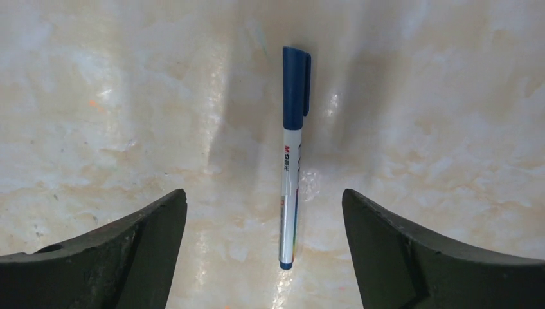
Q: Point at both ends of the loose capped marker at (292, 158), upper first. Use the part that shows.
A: (298, 47) and (285, 269)
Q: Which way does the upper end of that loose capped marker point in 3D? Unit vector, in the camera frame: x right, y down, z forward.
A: x=0.02, y=-0.91, z=-0.40
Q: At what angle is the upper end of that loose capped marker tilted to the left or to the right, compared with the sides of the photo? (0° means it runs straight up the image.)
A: To the right by 3 deg
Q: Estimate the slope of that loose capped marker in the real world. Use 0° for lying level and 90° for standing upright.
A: 1 deg
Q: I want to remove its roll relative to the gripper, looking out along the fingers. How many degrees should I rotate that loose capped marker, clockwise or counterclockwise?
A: Turn it counterclockwise by 1 deg
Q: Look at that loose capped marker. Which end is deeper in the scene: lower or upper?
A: The lower end
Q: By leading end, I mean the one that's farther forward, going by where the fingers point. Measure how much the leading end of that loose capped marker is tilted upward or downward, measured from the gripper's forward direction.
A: Upward by 65 deg
